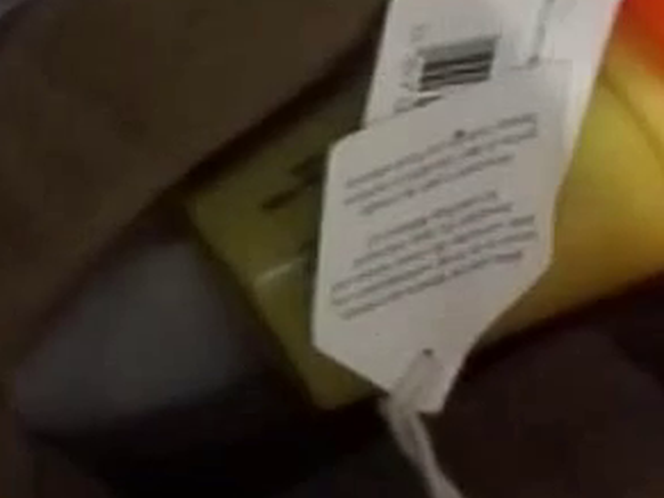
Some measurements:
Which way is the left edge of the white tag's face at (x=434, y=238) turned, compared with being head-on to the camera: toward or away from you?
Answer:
toward
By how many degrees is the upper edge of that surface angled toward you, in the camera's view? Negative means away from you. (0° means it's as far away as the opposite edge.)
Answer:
15
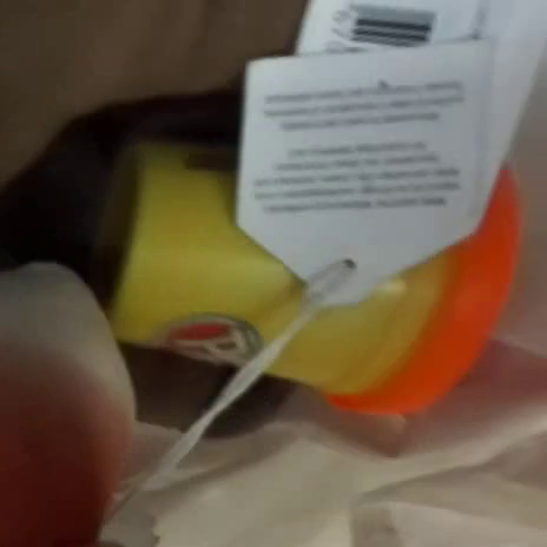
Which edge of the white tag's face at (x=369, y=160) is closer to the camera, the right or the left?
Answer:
left
